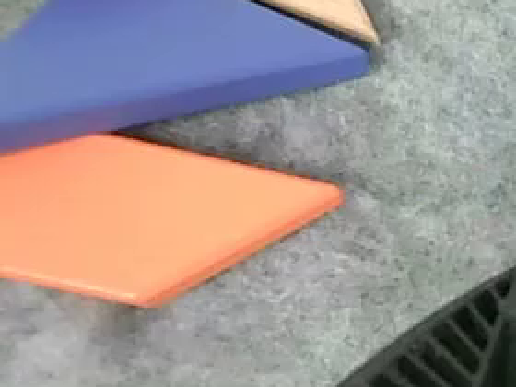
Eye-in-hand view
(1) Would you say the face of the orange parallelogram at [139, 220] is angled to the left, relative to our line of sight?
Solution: Yep
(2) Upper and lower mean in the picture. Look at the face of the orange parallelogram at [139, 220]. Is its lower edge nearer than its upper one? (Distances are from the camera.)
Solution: Yep
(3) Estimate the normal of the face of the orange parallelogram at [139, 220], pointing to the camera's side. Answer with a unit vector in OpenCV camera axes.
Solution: [-0.07, -0.41, -0.91]
